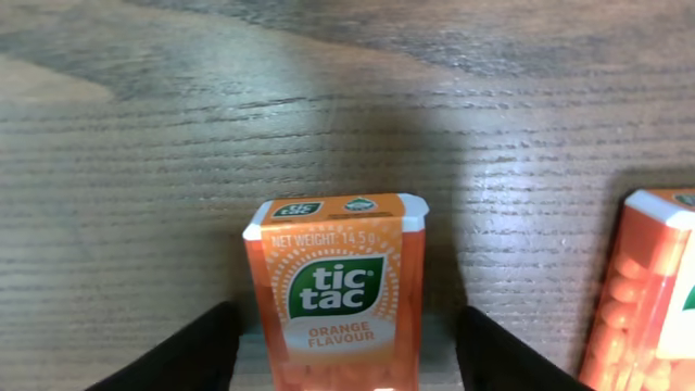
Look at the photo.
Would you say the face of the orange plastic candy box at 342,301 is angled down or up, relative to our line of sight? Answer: Down.
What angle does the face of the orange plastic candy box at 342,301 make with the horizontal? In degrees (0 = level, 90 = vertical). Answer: 2 degrees.
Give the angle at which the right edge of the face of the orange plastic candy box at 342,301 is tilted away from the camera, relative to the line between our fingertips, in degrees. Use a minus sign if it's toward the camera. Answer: 4
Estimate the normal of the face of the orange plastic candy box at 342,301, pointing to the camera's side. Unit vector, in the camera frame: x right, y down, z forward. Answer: x=0.02, y=0.35, z=-0.94
